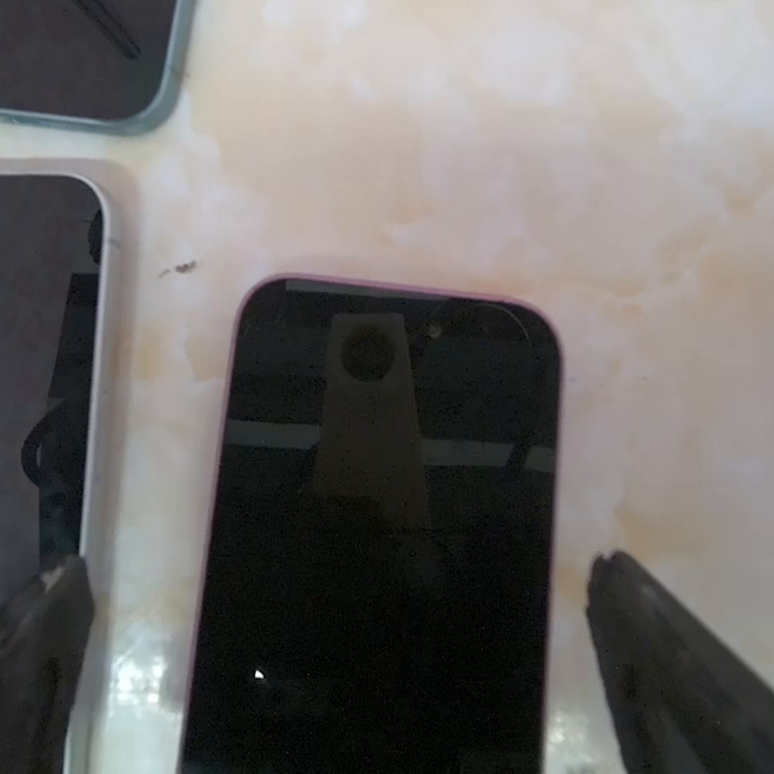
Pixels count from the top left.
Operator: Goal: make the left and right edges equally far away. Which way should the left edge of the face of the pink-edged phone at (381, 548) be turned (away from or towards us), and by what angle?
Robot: Turn it 2° away from us
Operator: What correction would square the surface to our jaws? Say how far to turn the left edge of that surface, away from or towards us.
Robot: Turn it 2° towards us
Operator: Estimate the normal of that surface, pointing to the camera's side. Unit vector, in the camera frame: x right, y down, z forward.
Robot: [0.06, 0.05, -1.00]
